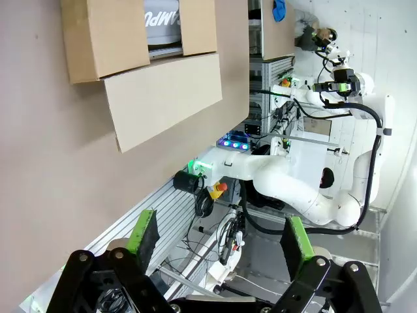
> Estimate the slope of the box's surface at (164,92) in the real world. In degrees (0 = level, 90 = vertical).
1°.
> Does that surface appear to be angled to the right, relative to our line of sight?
Yes.
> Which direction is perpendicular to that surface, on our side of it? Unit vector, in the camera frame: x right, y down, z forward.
x=0.86, y=0.18, z=-0.48
